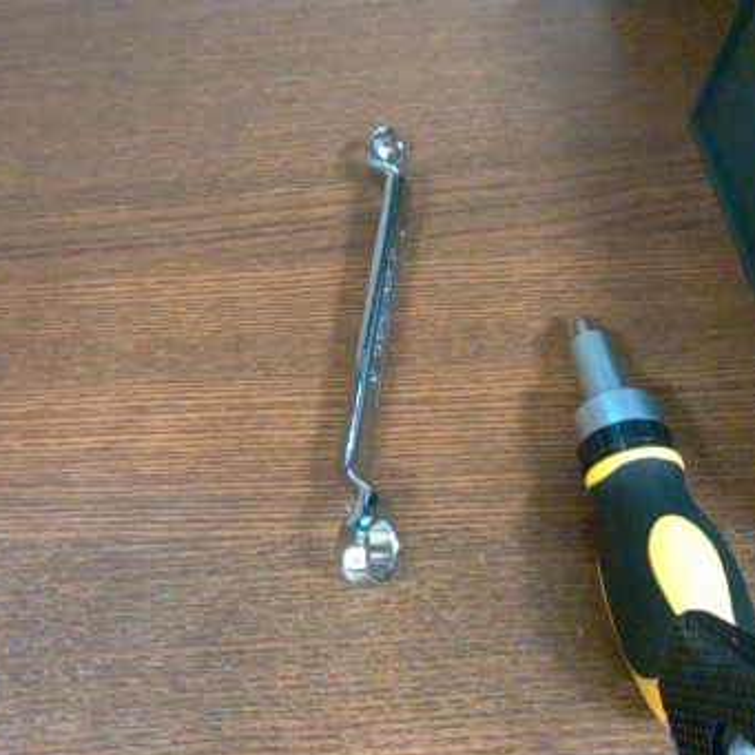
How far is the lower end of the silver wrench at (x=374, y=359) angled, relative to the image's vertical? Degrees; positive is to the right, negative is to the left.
-6
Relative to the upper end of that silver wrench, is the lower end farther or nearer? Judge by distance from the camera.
Nearer
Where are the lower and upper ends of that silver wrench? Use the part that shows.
(x=349, y=582) and (x=400, y=127)
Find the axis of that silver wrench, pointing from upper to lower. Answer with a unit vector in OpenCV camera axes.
x=-0.09, y=0.87, z=-0.49
